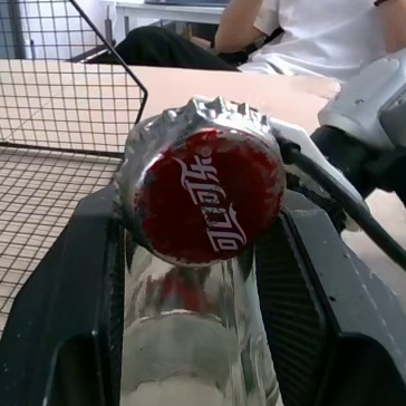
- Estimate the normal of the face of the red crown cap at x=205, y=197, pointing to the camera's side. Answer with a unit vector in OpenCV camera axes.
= [0.16, 0.38, -0.91]
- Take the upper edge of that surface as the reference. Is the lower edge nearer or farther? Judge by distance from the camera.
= farther
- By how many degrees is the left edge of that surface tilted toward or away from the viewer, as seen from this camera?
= 11° toward
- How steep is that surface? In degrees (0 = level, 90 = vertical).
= 79°
